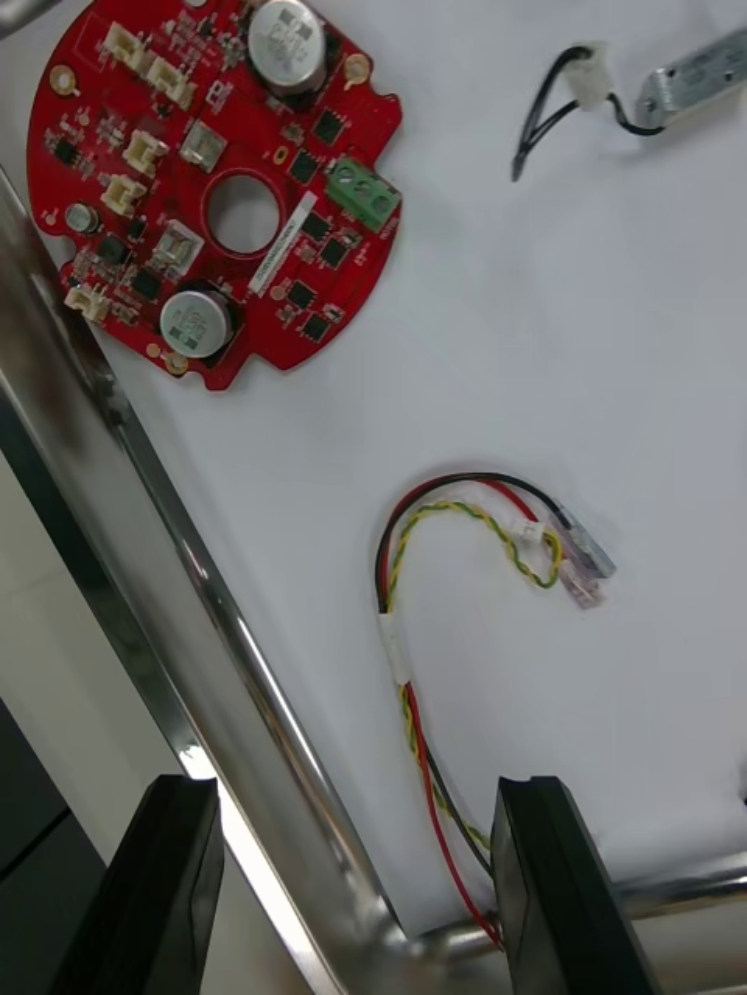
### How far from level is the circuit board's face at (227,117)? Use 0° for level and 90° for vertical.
11 degrees

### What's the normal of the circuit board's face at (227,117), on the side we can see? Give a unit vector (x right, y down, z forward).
(0.01, 0.39, -0.92)

